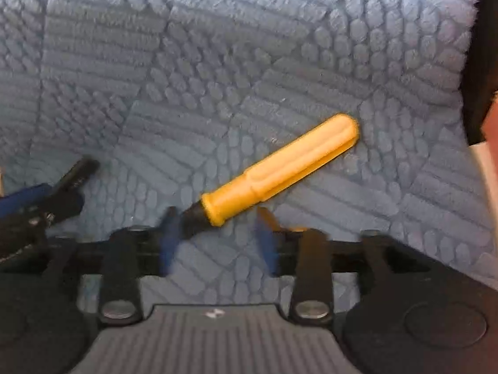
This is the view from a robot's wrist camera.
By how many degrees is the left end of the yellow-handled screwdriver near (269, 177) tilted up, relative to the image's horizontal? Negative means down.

-32

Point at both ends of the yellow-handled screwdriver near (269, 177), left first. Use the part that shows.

(180, 230) and (355, 120)

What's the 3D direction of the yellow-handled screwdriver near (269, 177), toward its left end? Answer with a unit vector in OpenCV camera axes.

x=-0.85, y=0.53, z=0.05

